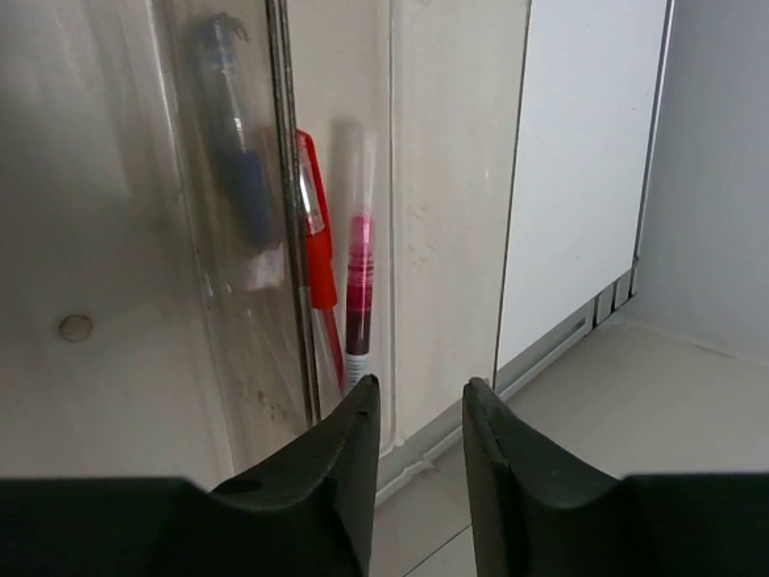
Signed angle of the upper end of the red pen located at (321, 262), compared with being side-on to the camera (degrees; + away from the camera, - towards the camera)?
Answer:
-24
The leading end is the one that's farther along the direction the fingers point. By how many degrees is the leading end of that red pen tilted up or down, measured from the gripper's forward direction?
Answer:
Up by 71°.
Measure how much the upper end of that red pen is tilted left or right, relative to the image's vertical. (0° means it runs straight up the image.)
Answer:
Left by 8°.
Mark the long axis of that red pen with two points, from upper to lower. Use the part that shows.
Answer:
(304, 130) and (338, 386)
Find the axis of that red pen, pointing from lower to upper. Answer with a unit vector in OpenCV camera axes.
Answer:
(-0.06, -0.89, -0.45)
